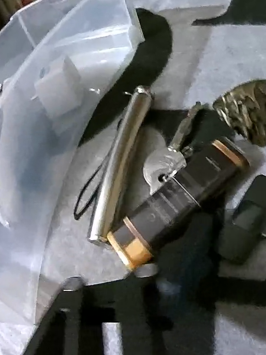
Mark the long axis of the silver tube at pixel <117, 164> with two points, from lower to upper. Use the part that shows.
<99, 243> and <145, 87>
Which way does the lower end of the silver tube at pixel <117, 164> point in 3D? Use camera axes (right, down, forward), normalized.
[-0.25, 0.89, -0.39]
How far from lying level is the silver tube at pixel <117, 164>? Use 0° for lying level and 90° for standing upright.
0 deg
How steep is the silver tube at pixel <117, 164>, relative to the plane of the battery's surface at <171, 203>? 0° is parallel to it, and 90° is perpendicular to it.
0 deg
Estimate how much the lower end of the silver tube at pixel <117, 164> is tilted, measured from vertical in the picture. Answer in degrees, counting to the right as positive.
-17
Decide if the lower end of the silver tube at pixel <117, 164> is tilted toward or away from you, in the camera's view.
toward
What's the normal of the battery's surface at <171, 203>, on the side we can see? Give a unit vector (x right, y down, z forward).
[-0.38, -0.46, -0.80]
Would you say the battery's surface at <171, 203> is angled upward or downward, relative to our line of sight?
up
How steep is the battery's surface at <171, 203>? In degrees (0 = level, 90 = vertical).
5 deg
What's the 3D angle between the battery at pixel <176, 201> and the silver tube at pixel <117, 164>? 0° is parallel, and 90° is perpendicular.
40 deg
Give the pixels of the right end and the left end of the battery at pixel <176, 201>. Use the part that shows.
<236, 146> and <119, 258>
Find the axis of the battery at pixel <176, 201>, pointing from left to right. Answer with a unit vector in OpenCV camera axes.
[0.76, -0.65, 0.01]
